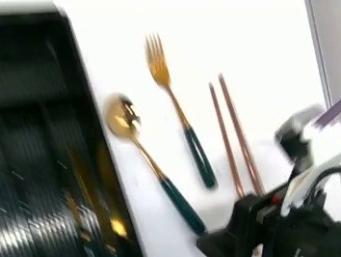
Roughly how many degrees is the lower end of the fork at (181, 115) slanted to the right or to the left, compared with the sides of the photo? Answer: right by 25 degrees
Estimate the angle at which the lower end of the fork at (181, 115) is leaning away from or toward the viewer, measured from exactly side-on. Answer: toward by 10 degrees
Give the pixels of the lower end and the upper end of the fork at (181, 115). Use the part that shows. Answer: (213, 187) and (145, 37)
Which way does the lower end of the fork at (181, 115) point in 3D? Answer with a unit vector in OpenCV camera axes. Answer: [0.43, 0.89, -0.16]
